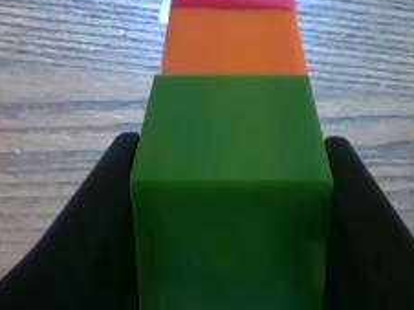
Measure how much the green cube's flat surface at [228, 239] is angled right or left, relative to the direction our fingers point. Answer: 0 degrees
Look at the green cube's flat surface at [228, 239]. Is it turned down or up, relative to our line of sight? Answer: down
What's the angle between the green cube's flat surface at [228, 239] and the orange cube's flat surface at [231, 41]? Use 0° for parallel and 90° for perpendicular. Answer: 71 degrees
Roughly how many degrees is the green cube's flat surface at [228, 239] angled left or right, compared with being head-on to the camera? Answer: 1 degree left
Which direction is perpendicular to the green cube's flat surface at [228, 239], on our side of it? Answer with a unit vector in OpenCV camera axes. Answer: [-0.05, 0.45, -0.89]
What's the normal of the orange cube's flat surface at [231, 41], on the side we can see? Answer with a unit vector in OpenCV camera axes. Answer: [0.01, -0.70, -0.71]
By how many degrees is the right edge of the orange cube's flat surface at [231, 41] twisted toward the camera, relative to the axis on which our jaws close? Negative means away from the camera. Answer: -1
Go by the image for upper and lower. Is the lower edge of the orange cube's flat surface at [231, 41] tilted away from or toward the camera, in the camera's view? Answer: toward the camera
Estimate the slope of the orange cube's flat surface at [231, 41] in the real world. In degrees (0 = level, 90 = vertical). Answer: 87 degrees
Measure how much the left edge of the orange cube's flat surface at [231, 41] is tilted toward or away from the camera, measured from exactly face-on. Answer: 3 degrees toward the camera
